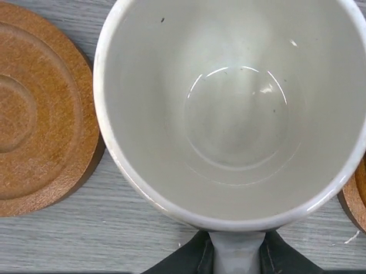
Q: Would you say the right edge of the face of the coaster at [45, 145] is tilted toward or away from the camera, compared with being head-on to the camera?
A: toward the camera
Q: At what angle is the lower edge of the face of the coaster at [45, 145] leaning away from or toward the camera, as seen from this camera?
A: 5° toward the camera
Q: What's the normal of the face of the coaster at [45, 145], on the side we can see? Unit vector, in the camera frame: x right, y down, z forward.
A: [-0.19, -0.12, -0.97]
